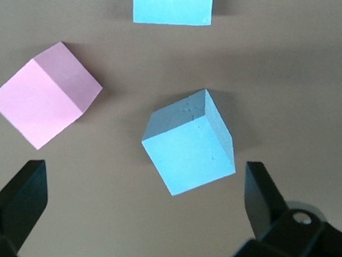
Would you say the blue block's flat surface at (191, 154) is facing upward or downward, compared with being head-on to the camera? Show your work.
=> Normal (right, down, forward): (-0.10, 0.45, -0.89)
Result: down
